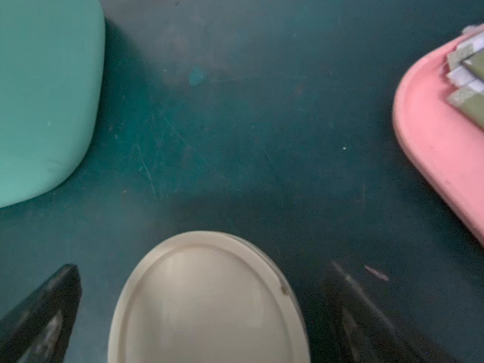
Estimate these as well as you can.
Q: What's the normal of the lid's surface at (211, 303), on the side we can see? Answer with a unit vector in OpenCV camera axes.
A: [-0.19, -0.21, -0.96]
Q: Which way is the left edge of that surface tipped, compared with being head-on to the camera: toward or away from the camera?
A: away
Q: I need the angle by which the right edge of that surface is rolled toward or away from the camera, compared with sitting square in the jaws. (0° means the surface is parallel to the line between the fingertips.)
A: 20° toward
